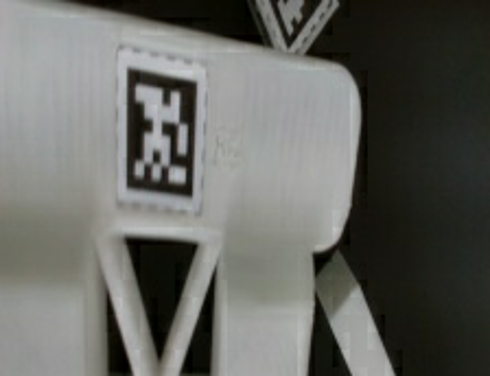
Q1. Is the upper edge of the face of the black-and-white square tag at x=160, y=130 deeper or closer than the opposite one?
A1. closer

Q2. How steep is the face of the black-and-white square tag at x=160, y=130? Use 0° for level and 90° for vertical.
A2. 11°

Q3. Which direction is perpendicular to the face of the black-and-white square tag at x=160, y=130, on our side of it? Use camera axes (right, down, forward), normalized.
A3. [0.02, 0.41, -0.91]

